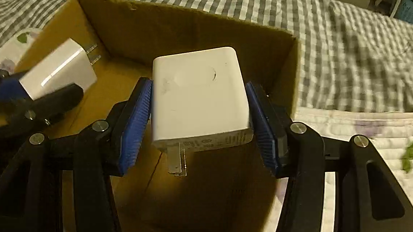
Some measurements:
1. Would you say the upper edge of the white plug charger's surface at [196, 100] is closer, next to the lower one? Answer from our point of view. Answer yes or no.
No
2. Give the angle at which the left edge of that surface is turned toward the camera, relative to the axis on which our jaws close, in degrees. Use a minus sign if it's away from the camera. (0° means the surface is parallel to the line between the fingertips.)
-5
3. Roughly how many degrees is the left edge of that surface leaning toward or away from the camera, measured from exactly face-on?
6° away from the camera
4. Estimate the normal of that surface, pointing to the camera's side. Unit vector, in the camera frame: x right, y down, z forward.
x=-0.05, y=-0.37, z=-0.93
